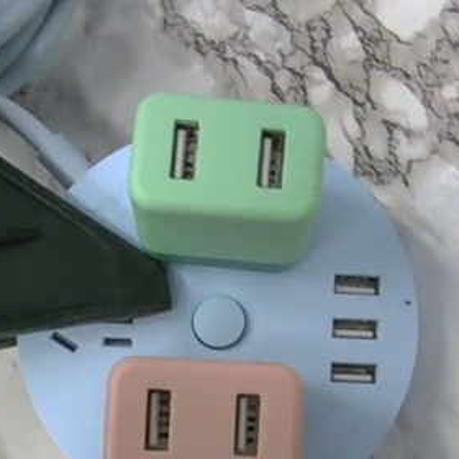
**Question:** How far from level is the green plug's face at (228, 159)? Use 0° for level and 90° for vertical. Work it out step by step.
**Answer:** Normal (right, down, forward): x=0.03, y=-0.23, z=-0.97
Up: x=-0.56, y=-0.20, z=-0.80
Result: 36°

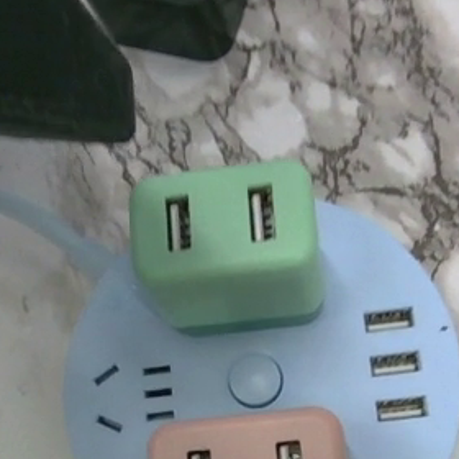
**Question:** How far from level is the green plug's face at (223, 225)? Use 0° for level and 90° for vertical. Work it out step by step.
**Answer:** Normal (right, down, forward): x=-0.15, y=-0.34, z=-0.93
Up: x=-0.15, y=-0.39, z=-0.91
Result: 3°

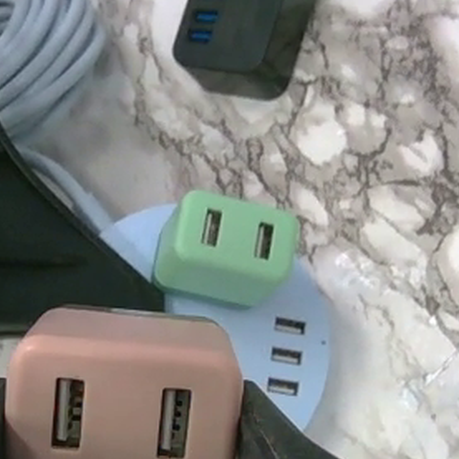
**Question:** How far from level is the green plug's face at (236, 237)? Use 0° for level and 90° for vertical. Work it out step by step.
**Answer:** Normal (right, down, forward): x=0.28, y=-0.26, z=-0.93
Up: x=-0.35, y=-0.31, z=-0.88
Result: 37°

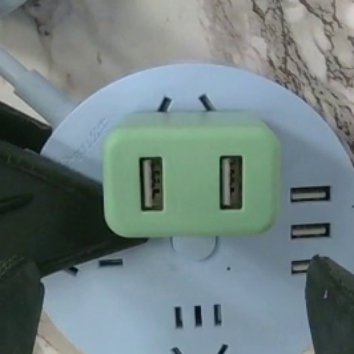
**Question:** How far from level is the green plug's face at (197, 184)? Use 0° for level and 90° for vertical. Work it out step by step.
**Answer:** Normal (right, down, forward): x=0.00, y=0.21, z=-0.98
Up: x=-0.54, y=0.03, z=-0.84
Result: 34°

